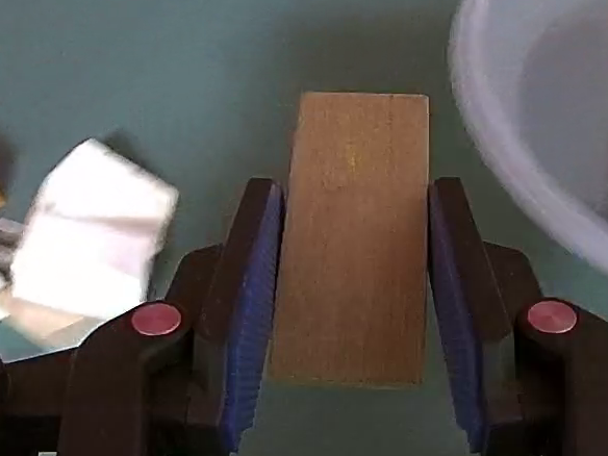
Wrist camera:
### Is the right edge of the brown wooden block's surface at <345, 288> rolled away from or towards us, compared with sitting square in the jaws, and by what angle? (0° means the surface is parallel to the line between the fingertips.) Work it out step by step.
Normal (right, down, forward): [-0.11, -0.19, -0.98]
Line between the fingertips: [1.00, 0.02, -0.07]
Result: 2 degrees towards

